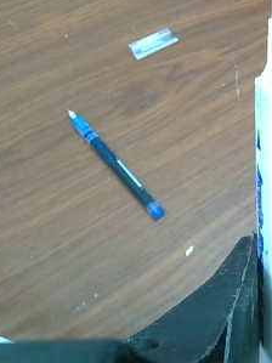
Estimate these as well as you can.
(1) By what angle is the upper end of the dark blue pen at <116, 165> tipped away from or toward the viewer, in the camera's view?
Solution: 27° away
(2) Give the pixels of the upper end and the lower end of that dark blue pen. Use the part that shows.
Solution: <68, 111> and <161, 217>
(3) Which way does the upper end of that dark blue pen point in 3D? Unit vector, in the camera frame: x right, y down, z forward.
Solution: (-0.59, -0.70, 0.40)
